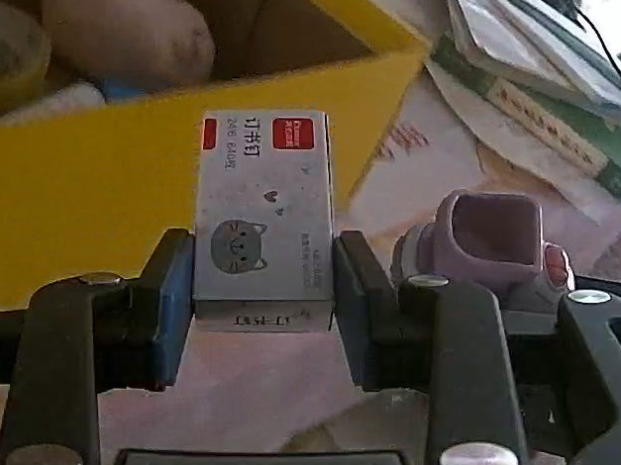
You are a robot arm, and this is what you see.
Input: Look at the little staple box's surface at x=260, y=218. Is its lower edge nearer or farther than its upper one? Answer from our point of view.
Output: nearer
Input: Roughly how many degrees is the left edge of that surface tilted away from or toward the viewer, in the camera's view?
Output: 1° toward
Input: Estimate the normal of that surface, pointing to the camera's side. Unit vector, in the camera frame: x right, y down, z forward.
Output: x=0.07, y=-0.54, z=-0.84
